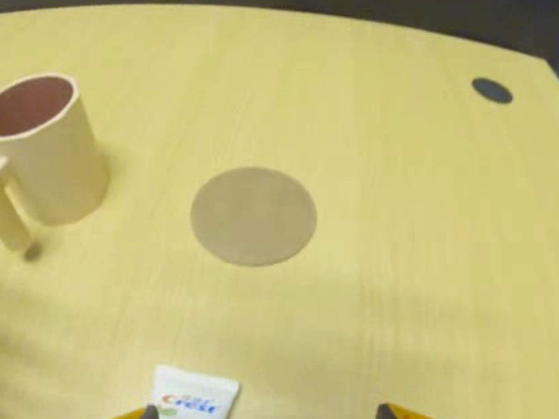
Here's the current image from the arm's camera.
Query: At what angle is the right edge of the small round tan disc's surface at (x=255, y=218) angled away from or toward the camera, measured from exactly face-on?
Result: 1 degree away from the camera
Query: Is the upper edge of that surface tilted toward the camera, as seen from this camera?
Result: no
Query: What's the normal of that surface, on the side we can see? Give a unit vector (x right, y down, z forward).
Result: [0.06, -0.59, -0.81]
